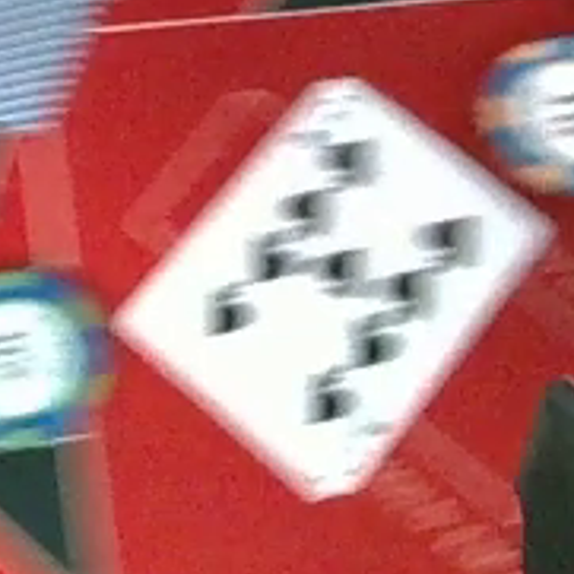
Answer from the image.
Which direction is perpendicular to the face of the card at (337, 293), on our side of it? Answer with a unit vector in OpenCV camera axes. [0.21, -0.17, -0.96]
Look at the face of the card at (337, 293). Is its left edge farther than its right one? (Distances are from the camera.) Nope
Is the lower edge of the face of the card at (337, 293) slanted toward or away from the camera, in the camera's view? Toward the camera
